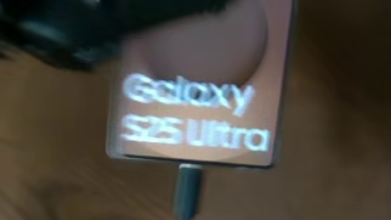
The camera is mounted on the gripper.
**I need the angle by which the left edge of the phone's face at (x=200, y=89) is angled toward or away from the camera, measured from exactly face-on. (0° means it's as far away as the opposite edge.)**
0 deg

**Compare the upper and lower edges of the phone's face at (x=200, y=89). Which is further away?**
upper

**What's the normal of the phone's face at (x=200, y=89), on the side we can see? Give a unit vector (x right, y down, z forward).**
x=-0.02, y=-0.17, z=-0.99

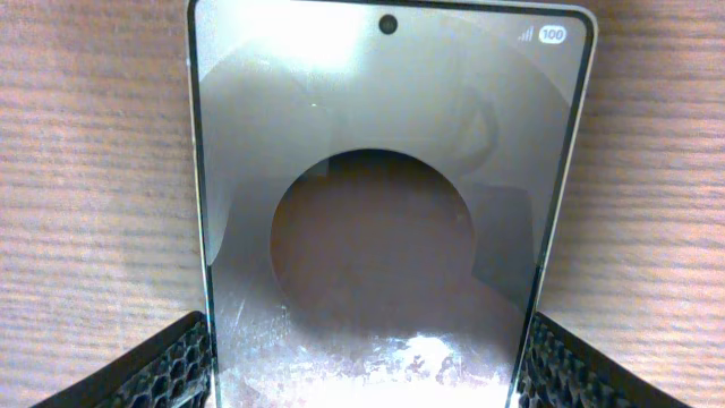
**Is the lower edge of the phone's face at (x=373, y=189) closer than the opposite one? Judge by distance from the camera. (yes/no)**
no

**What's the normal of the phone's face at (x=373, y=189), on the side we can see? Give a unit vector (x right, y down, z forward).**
x=-0.02, y=0.26, z=-0.96

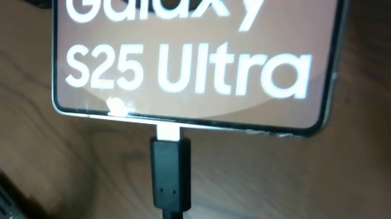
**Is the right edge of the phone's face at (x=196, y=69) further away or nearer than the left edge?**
nearer

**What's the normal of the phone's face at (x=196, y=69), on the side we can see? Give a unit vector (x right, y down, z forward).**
x=-0.21, y=0.02, z=-0.98

